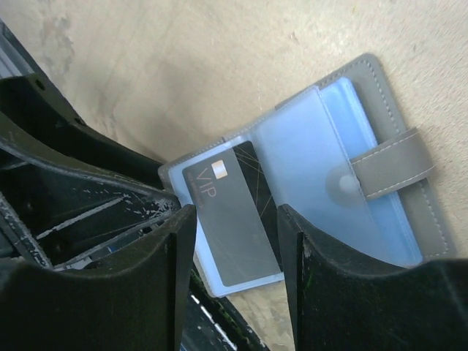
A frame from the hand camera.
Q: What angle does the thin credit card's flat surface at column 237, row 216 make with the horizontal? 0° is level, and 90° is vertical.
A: 19 deg.
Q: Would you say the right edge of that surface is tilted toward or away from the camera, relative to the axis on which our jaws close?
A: Toward.
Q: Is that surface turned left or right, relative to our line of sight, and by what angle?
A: Left by 20 deg.
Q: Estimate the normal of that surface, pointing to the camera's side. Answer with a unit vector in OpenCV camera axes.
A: [-0.35, 0.06, -0.93]
